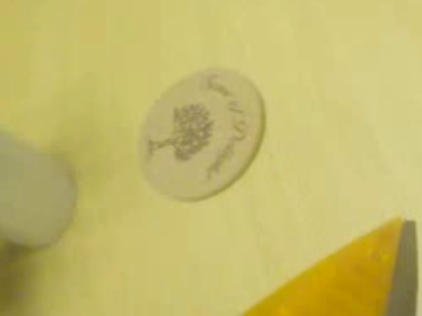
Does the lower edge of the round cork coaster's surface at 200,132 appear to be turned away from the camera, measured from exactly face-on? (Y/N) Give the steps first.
Normal (right, down, forward): [-0.57, -0.36, -0.74]
Result: N
